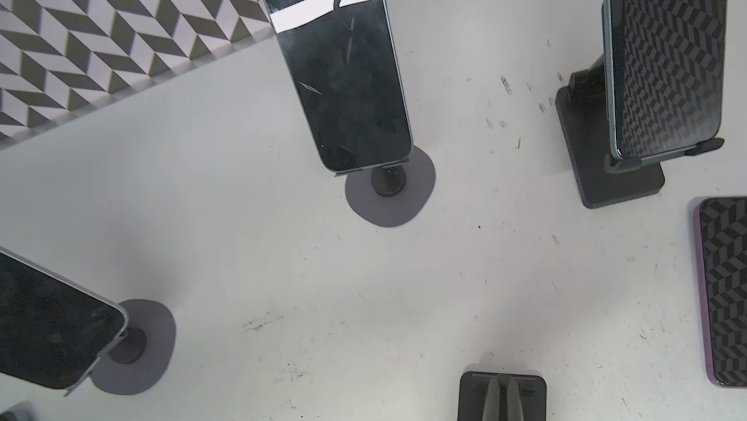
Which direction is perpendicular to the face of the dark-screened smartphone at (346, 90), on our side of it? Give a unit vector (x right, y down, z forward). [-0.10, 0.37, -0.92]
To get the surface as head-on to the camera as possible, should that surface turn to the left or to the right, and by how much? Turn it 9° right
